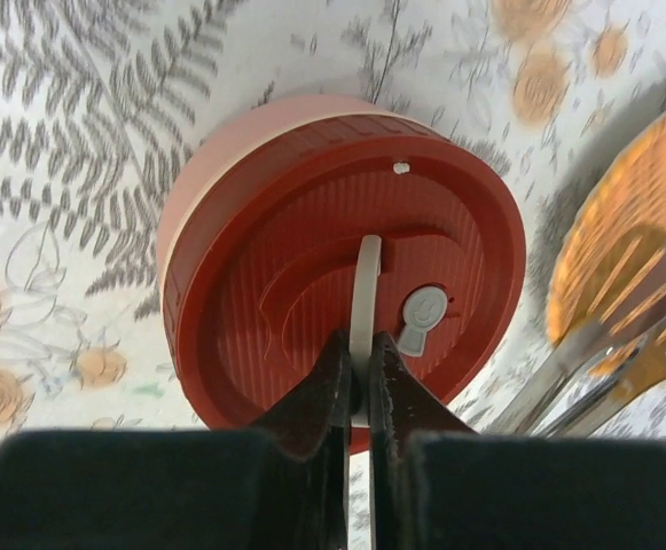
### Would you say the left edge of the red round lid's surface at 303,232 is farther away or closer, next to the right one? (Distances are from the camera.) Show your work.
Normal (right, down, forward): x=0.38, y=0.42, z=-0.83
Result: closer

